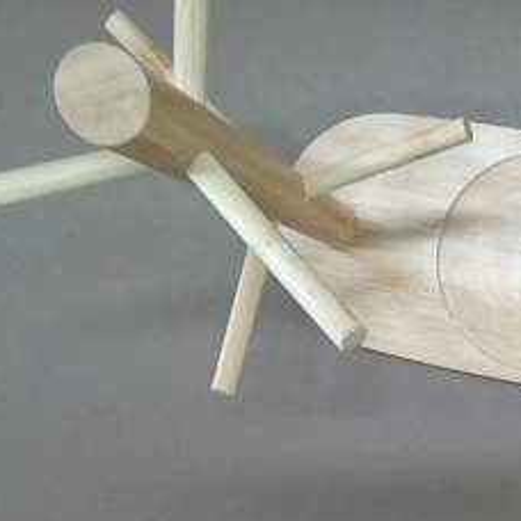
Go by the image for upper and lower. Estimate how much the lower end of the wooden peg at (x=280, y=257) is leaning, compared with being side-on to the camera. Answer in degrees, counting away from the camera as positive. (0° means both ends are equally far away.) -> -34
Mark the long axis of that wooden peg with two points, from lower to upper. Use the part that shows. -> (x=358, y=345) and (x=194, y=160)
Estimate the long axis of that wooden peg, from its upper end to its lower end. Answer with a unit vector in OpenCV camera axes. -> x=0.54, y=0.62, z=-0.57
